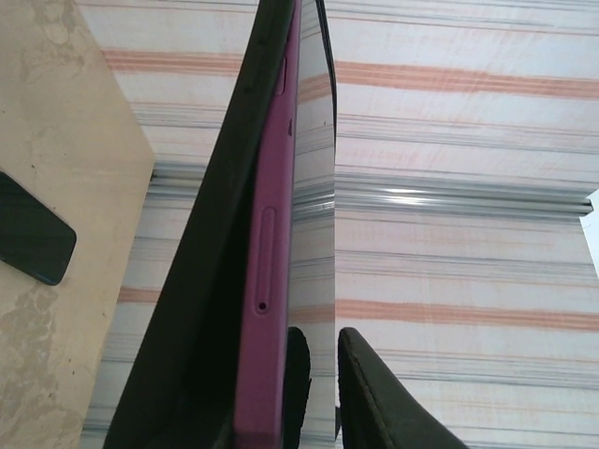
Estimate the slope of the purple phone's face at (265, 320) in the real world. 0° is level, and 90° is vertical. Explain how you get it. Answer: Normal (right, down, forward): (0.12, -0.35, -0.93)
Up: (1.00, 0.06, 0.01)
Result: 85 degrees.
